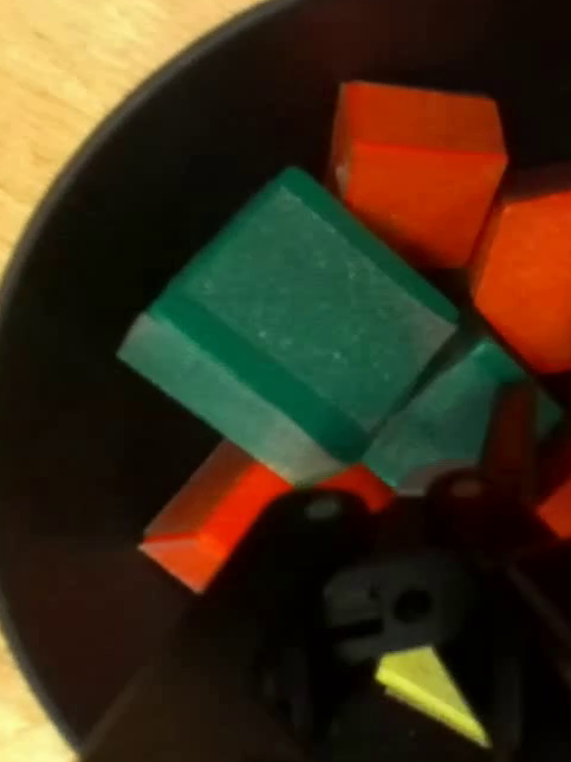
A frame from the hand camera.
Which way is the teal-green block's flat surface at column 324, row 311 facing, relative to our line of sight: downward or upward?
down

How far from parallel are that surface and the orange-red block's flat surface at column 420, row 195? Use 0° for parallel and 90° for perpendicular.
23 degrees

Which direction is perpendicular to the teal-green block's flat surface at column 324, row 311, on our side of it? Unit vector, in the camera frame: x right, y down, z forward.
[-0.10, 0.31, -0.95]

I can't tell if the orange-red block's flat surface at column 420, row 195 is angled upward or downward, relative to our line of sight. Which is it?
down

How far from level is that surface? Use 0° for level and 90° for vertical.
25 degrees

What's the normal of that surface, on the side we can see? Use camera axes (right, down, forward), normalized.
[-0.02, 0.65, -0.76]

